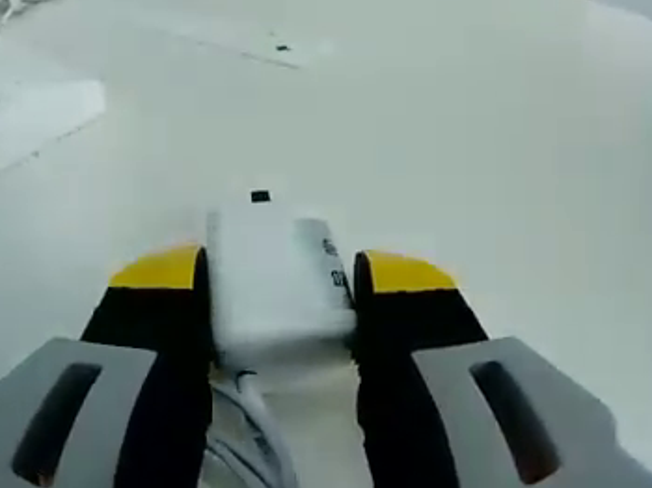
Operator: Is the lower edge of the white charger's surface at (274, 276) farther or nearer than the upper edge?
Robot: nearer
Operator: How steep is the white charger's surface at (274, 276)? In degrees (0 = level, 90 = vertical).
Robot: 5 degrees
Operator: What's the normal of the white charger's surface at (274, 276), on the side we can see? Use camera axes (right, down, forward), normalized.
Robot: x=0.07, y=-0.71, z=-0.70
